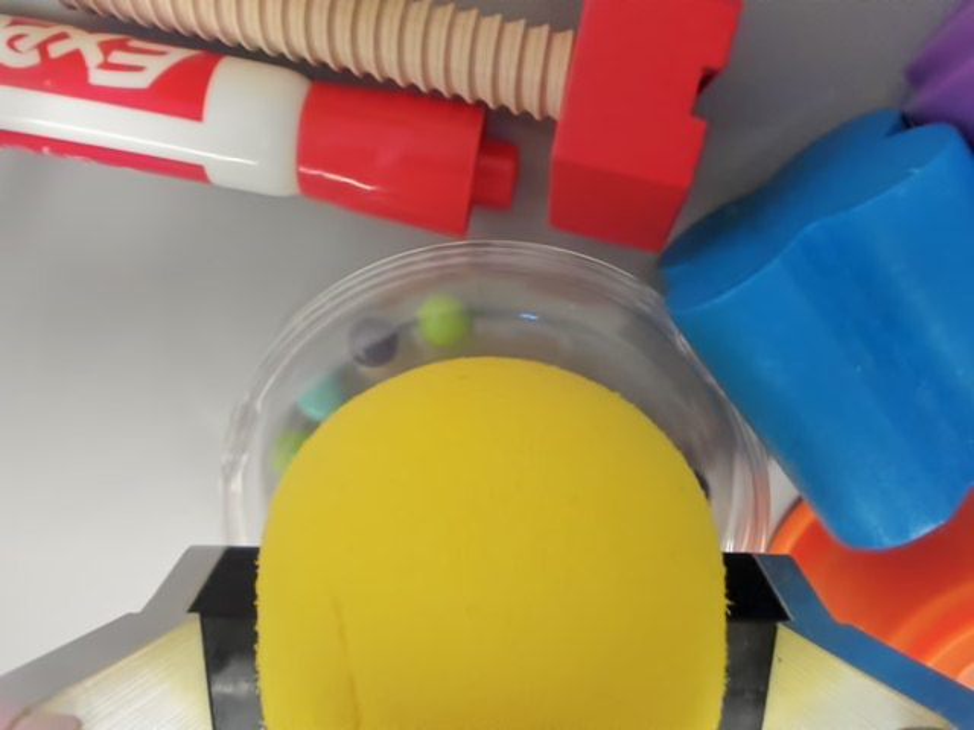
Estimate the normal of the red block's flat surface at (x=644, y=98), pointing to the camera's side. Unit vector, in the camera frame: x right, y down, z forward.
(-0.20, 0.36, -0.91)
